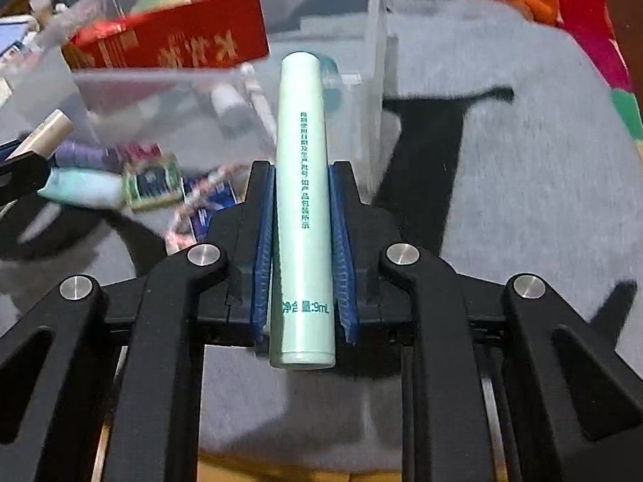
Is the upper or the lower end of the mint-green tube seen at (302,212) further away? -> Upper
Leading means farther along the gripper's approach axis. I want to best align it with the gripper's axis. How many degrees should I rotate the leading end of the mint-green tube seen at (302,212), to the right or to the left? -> 0 degrees
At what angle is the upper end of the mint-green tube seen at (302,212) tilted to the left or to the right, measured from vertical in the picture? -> Left by 1 degree
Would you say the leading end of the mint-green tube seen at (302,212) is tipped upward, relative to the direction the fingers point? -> Yep
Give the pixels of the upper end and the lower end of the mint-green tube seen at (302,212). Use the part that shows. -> (300,52) and (303,370)
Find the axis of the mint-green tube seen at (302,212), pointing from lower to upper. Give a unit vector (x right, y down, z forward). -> [-0.04, -0.90, 0.43]
